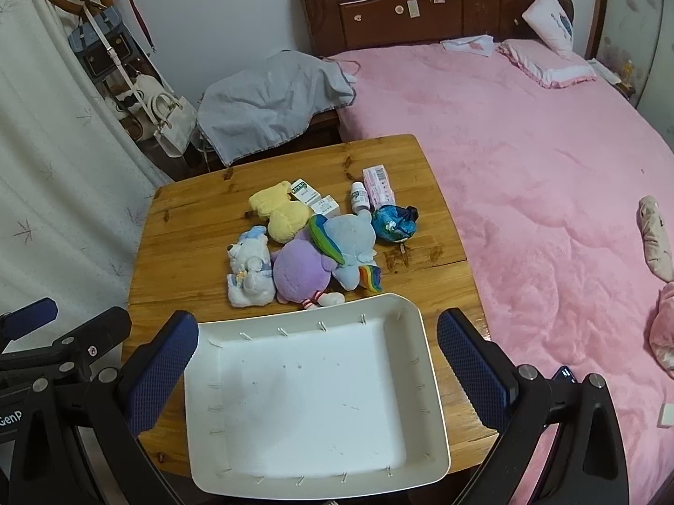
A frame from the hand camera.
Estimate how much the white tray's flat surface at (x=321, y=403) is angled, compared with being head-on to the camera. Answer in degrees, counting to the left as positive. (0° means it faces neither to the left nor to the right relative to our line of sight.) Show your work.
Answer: Normal (right, down, forward): [-0.13, -0.46, -0.88]
Result: 10
